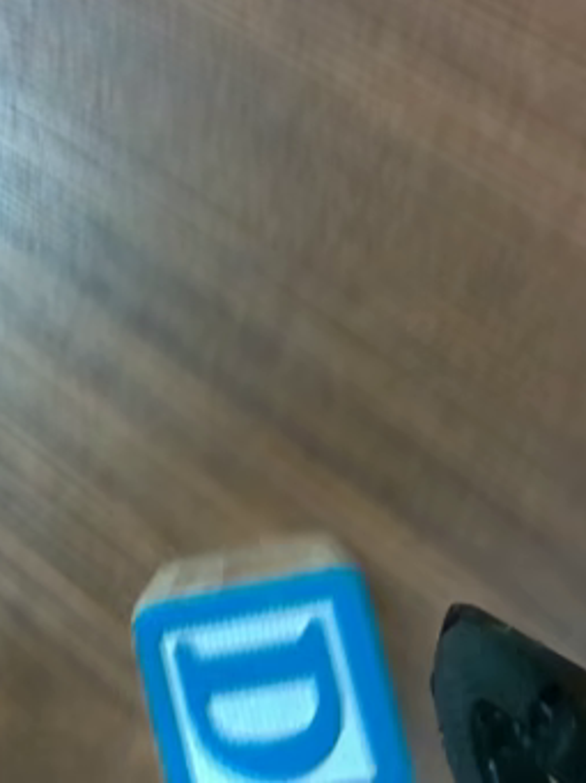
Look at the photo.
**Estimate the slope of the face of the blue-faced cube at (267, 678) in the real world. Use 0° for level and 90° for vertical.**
3 deg

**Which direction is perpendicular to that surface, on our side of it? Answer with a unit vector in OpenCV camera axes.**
[0.02, -0.11, -0.99]

